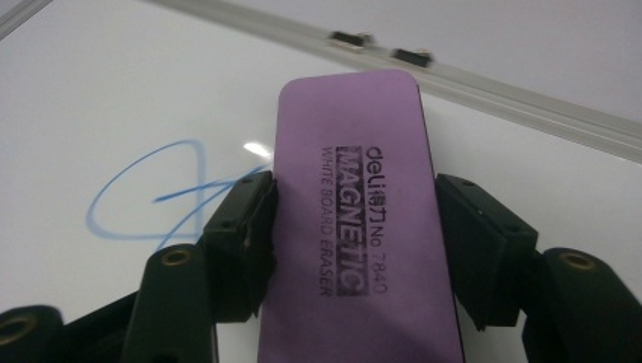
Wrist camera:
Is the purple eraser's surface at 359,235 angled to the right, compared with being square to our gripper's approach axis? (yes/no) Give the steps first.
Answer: Normal (right, down, forward): [-0.12, -0.38, -0.92]
Fingers: [-0.01, -0.31, 0.95]
Result: no
